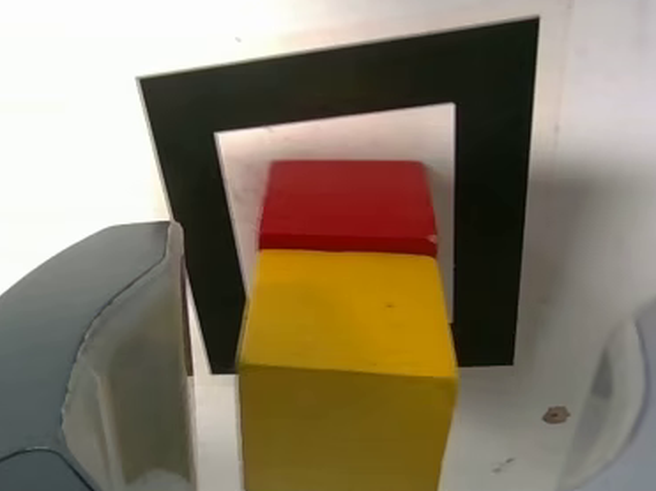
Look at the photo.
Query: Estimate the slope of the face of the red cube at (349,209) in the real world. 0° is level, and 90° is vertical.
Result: 90°.
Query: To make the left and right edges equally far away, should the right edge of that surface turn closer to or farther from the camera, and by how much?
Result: Turn it closer to the camera by 3°.
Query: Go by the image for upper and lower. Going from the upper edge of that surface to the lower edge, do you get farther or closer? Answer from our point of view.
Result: Closer.
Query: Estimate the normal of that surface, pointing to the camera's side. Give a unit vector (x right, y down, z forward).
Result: [0.02, -0.85, -0.53]
